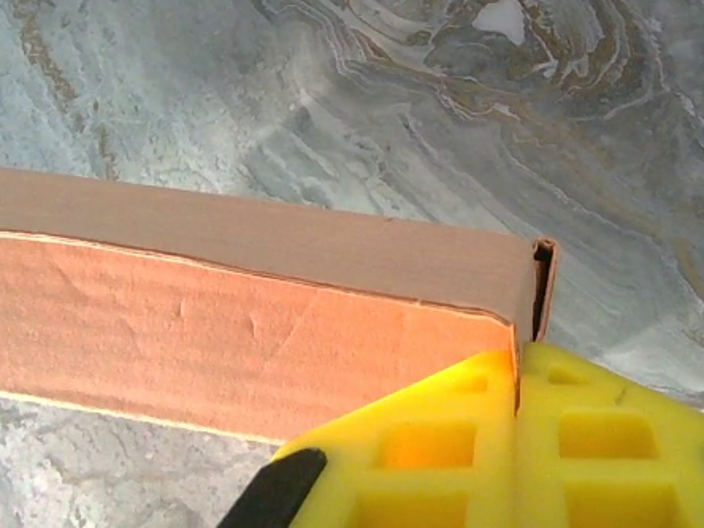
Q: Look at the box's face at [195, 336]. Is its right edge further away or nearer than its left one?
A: nearer
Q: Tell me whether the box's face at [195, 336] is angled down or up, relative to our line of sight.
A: down
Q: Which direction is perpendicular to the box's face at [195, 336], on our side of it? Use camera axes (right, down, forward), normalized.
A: [-0.30, 0.48, -0.82]
